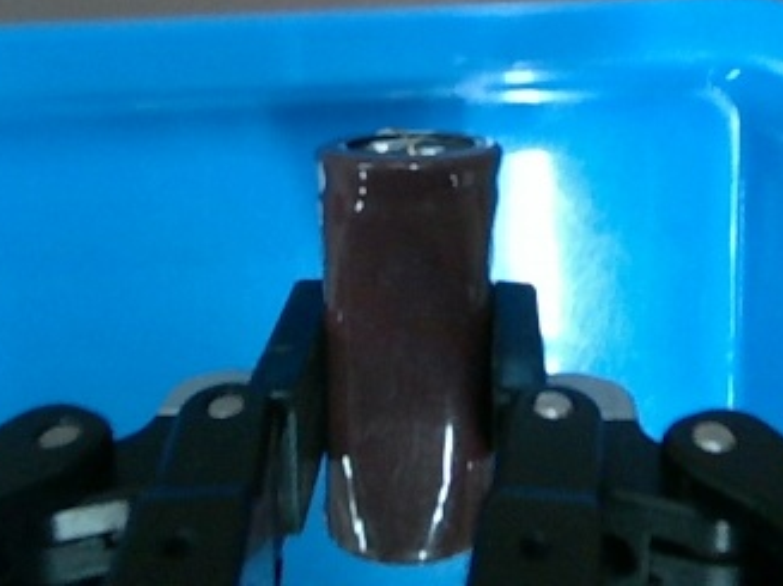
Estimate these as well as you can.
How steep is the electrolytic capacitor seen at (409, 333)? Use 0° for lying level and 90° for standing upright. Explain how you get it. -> Ends: lower (401, 563); upper (416, 131)
Axis, upper to lower (right, down, forward): (-0.03, 0.97, 0.24)
Up: (-0.01, 0.42, -0.91)
Result: 11°
